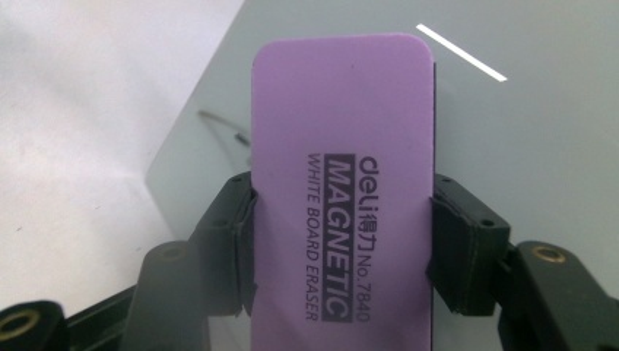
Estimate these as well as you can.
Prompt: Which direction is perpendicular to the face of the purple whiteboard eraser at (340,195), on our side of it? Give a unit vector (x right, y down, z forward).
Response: (-0.11, -0.02, -0.99)

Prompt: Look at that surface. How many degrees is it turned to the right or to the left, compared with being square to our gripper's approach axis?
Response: 7° left

